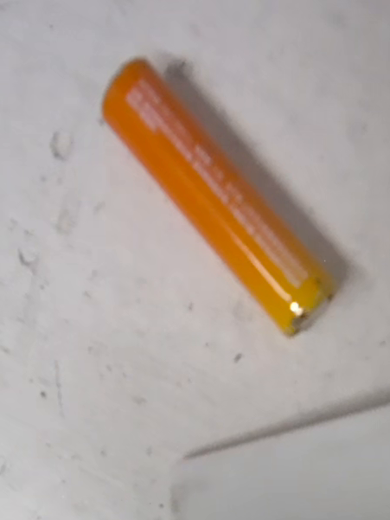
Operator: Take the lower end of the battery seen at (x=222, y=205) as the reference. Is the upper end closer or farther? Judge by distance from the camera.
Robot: farther
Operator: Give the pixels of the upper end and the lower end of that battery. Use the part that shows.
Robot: (x=114, y=77) and (x=315, y=315)
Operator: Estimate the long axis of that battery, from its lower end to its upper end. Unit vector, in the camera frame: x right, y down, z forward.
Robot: [-0.66, -0.68, 0.32]
